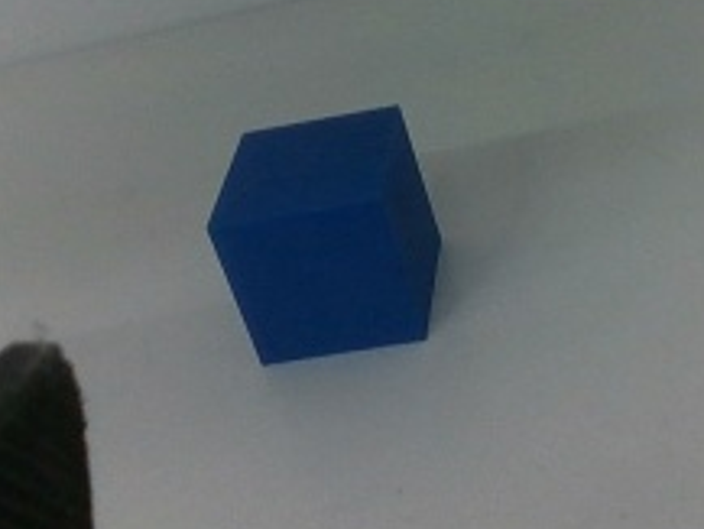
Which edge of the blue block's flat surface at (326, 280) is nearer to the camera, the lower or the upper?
upper

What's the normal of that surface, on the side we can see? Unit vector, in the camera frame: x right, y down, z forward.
[-0.08, 0.67, -0.74]

